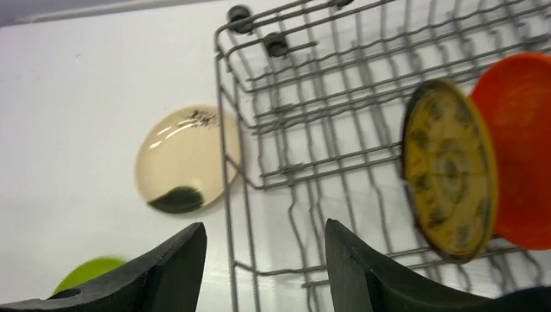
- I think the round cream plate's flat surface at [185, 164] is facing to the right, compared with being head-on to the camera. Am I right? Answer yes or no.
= No
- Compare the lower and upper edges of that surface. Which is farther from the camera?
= The upper edge
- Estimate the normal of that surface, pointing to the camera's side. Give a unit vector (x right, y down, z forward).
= [-0.25, -0.43, -0.87]
